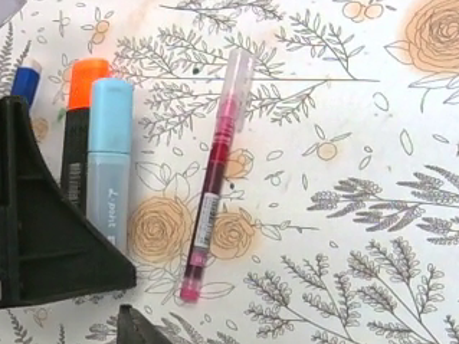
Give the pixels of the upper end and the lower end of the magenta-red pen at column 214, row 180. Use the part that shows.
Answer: column 245, row 50 and column 185, row 301
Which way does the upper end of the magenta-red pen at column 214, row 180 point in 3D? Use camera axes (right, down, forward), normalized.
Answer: (0.20, -0.94, 0.26)
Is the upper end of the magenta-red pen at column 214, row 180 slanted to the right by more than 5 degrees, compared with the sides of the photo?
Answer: Yep
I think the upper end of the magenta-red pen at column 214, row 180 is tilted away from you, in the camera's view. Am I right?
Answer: Yep
